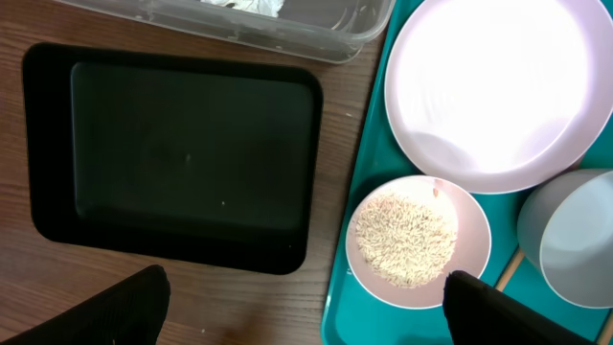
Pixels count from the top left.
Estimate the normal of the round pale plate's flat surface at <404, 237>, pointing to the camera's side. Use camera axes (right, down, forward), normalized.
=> (-0.07, -0.06, -1.00)
